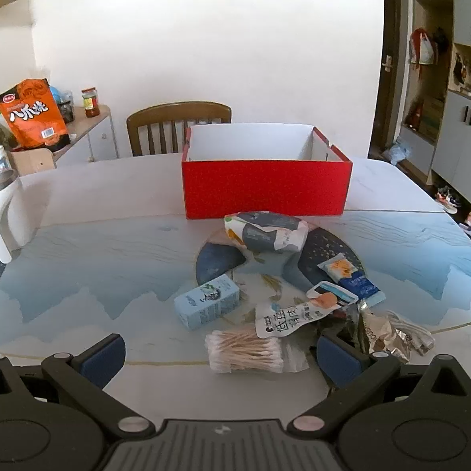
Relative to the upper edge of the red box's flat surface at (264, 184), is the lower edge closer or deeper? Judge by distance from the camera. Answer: deeper
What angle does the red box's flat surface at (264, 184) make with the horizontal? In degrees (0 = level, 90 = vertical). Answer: 88 degrees
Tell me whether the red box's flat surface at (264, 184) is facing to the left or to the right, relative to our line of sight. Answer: right
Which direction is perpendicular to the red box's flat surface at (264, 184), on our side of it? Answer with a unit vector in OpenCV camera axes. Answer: [0.08, 0.63, -0.77]
